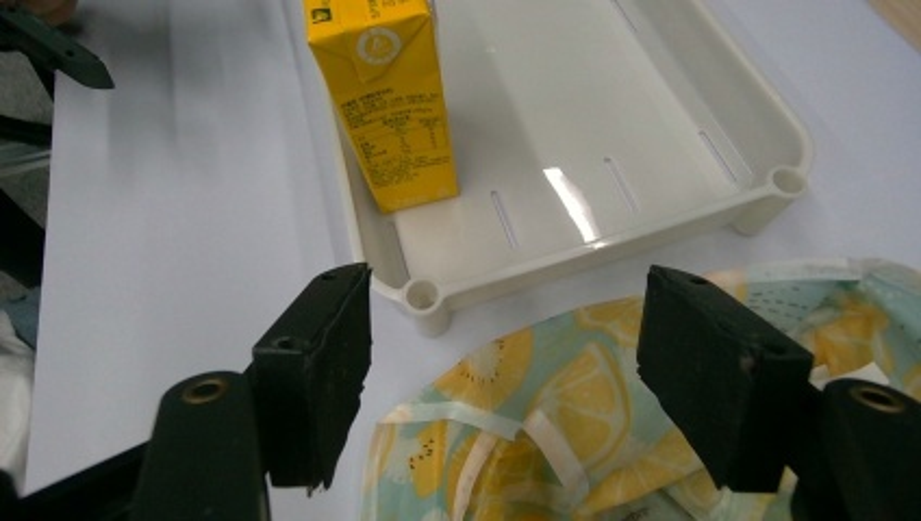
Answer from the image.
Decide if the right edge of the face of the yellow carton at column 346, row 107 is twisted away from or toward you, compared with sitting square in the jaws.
Away from me
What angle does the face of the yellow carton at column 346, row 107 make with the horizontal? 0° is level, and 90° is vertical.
89 degrees
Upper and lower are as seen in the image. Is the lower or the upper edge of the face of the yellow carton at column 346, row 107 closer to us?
The upper edge
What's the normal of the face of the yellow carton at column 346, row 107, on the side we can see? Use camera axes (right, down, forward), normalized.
x=0.23, y=0.87, z=-0.44
